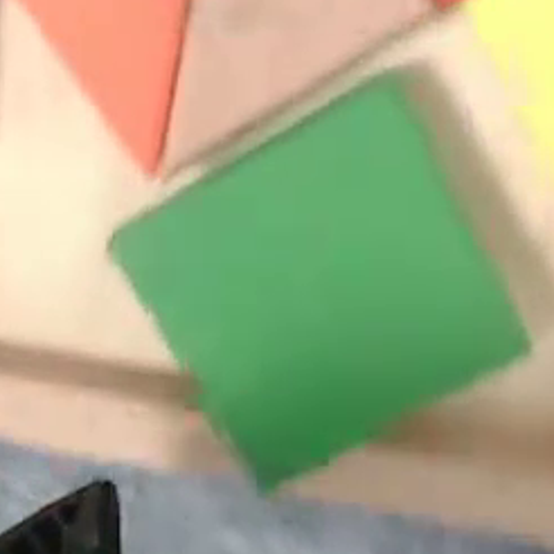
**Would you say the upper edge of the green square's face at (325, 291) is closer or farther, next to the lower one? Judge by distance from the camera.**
Closer.

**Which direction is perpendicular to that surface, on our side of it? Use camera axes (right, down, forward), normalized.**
(-0.02, 0.37, -0.93)

